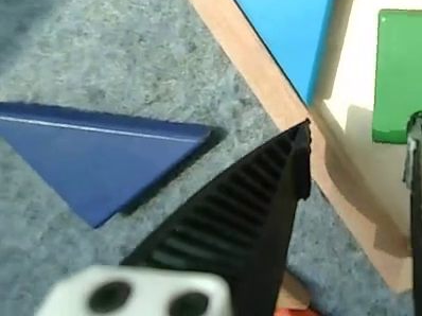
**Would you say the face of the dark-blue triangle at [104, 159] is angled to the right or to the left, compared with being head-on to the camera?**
to the left

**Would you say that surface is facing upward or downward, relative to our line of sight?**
downward

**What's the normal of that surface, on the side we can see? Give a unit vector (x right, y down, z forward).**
[-0.32, 0.42, -0.85]

